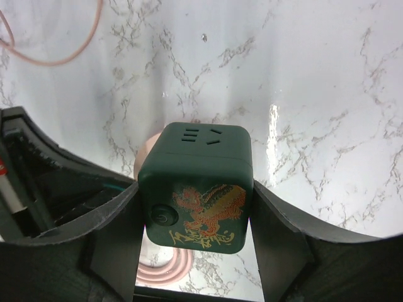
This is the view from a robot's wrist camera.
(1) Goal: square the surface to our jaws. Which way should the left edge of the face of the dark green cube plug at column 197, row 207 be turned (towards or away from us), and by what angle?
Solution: Turn it towards us by 9°
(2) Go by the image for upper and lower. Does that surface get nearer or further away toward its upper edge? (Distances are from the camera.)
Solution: Nearer
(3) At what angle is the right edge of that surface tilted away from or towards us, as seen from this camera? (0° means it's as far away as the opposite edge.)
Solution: Towards us by 11°
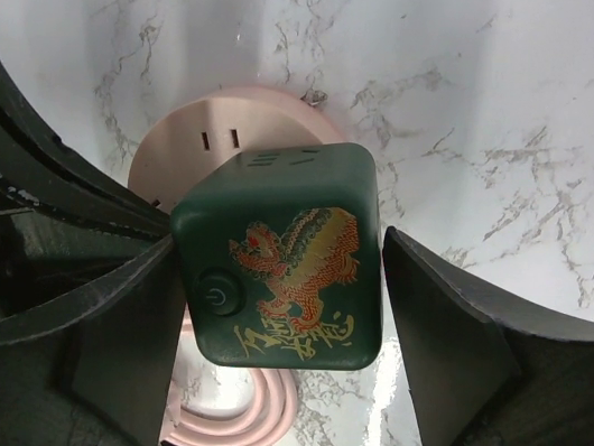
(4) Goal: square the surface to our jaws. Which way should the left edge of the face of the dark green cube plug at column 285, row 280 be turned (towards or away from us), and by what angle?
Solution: Turn it towards us by 10°
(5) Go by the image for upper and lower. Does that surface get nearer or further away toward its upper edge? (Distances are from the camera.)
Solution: Nearer
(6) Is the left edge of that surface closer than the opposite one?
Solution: No
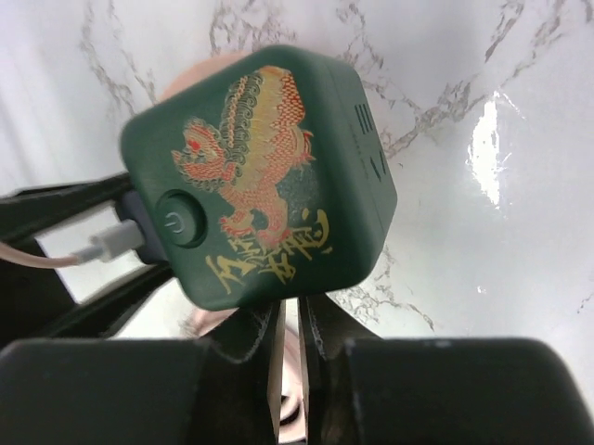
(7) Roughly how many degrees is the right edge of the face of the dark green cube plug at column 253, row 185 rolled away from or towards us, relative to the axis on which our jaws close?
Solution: Towards us by 21°
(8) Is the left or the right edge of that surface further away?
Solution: The left edge
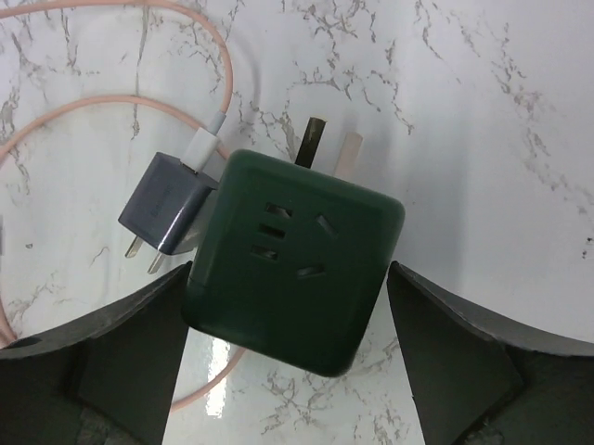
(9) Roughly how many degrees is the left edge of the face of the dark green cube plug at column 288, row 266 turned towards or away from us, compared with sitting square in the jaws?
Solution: Away from us by 5°
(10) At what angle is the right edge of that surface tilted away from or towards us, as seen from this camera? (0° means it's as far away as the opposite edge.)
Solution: Towards us by 6°
